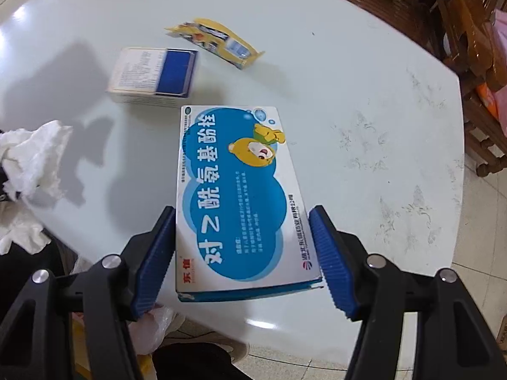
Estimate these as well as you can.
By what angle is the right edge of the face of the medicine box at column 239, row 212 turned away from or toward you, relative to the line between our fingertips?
7° away from me
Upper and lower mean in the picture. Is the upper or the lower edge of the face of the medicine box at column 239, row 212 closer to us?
the lower edge
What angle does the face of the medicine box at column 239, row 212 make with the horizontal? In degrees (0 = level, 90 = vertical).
20°
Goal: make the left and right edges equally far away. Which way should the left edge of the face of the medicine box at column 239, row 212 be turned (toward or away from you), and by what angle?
turn it 7° away from me
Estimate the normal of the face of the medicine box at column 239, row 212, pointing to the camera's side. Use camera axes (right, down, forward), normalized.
x=0.14, y=-0.52, z=-0.84
